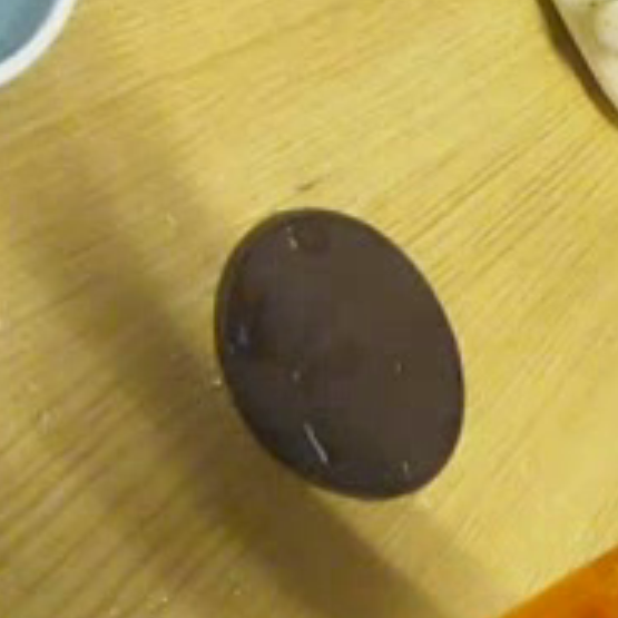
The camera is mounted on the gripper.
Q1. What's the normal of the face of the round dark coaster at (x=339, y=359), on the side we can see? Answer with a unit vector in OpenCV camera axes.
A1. (0.50, -0.24, -0.83)

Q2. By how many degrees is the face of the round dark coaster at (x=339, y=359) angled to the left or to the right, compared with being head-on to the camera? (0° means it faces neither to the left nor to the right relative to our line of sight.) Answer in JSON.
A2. {"direction": "right", "degrees": 32}

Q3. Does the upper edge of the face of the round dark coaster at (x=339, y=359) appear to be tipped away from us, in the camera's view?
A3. Yep.

